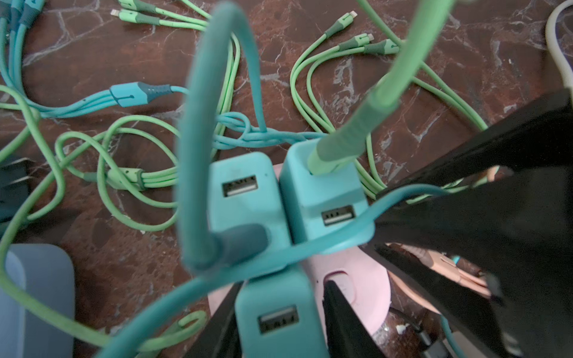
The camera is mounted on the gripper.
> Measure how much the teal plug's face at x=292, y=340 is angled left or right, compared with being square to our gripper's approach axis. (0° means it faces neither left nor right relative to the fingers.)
2° right
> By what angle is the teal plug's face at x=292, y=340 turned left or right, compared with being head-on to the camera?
4° right
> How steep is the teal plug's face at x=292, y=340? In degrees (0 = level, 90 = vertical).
2°
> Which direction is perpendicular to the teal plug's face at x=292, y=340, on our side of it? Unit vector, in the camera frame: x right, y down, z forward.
(0.05, -0.21, -0.98)
